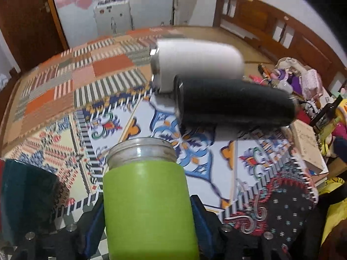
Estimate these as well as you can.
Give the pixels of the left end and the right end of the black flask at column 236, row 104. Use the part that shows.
column 174, row 100 and column 296, row 116

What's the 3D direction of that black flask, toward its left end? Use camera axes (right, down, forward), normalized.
(-0.98, 0.02, -0.18)

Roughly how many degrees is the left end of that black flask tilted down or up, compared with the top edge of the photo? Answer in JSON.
{"direction": "up", "degrees": 7}

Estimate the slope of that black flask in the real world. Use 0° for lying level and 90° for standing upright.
3 degrees

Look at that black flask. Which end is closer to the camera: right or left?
the left end

